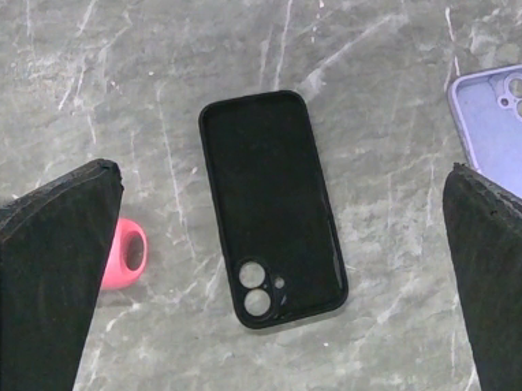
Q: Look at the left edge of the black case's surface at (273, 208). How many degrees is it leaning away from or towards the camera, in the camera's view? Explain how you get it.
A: Normal (right, down, forward): [0.06, -0.12, -0.99]
Result: towards by 5 deg
